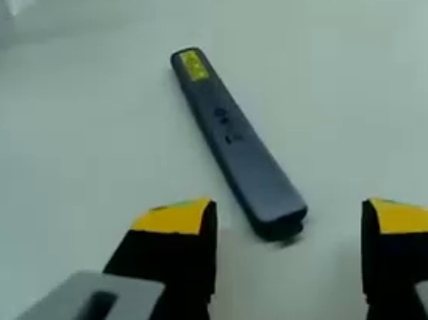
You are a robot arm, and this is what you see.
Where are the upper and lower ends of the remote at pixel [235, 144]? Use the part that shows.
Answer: [181, 49] and [293, 236]
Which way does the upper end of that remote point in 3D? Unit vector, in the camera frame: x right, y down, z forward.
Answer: (-0.35, -0.70, 0.62)
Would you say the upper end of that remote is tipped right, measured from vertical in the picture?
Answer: No
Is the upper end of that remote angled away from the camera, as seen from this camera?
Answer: Yes
